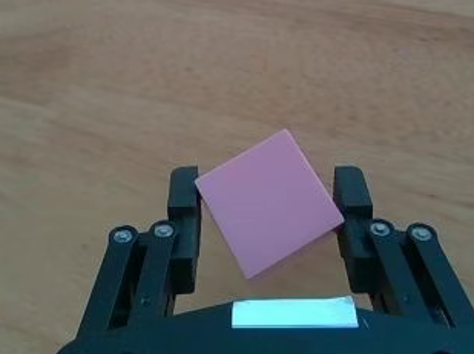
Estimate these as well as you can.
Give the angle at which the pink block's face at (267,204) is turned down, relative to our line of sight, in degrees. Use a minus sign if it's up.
-14

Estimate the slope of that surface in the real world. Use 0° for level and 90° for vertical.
2°

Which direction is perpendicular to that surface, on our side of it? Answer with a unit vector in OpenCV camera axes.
(-0.10, -0.29, -0.95)

